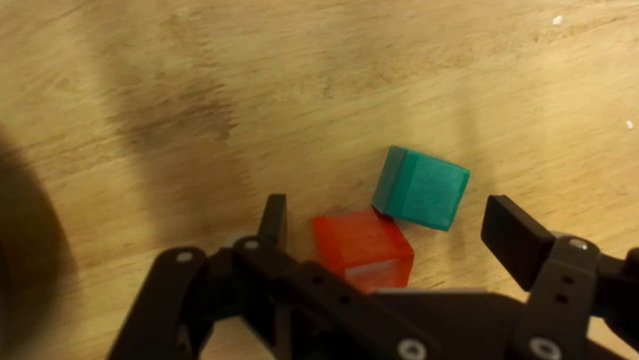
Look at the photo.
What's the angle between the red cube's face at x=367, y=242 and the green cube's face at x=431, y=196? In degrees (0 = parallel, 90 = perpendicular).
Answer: 72°.
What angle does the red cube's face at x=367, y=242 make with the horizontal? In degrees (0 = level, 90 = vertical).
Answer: 74°.
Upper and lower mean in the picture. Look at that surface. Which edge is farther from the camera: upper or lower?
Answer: The upper edge.
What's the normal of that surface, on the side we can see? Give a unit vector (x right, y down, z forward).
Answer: (0.00, -0.89, -0.46)
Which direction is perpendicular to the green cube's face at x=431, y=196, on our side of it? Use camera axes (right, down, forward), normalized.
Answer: (0.08, 0.16, -0.98)
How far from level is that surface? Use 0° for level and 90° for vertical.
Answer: 3°.
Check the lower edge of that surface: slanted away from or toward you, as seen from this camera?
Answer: Away from me.
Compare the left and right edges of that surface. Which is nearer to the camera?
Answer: The left edge.
